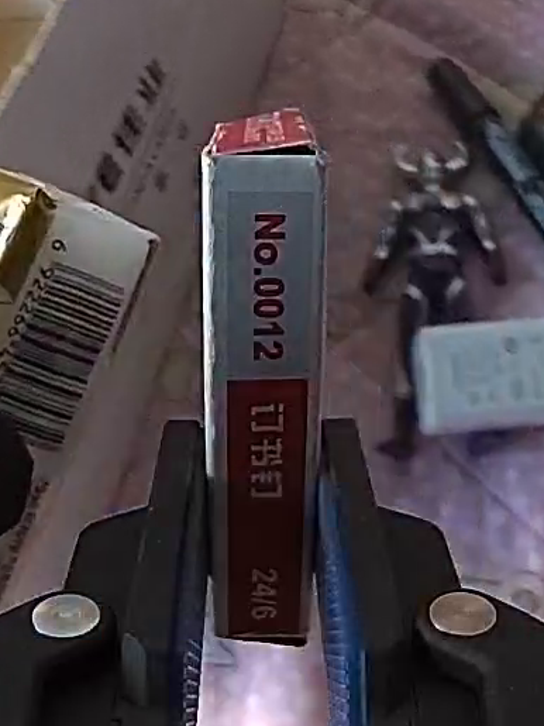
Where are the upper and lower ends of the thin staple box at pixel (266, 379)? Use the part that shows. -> (265, 110) and (265, 646)
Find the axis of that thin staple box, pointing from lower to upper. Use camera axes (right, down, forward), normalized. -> x=0.00, y=-0.93, z=-0.36
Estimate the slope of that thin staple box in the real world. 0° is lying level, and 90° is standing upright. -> 42°
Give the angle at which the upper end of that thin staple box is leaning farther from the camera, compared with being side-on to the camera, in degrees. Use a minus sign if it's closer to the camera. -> -25
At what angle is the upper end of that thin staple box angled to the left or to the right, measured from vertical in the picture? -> 0°
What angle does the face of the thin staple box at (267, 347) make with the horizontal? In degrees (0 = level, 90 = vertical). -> 50°
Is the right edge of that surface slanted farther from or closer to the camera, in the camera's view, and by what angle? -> farther from the camera by 4°
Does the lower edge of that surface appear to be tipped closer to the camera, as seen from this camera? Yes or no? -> no
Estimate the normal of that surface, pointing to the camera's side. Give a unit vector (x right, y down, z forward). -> x=0.07, y=0.37, z=-0.93
